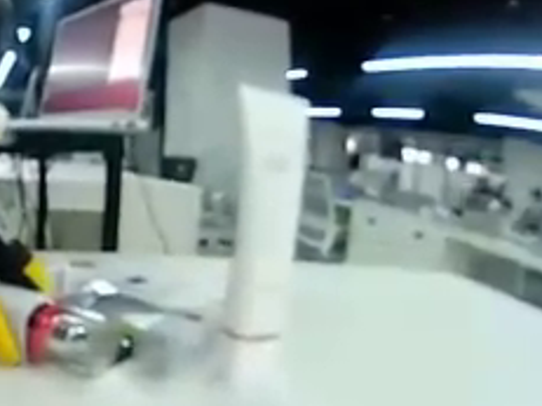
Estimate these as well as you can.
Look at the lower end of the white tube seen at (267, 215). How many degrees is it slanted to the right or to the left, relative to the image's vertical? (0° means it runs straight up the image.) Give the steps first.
Ends: lower (248, 341); upper (275, 88)
Result: to the left by 6°
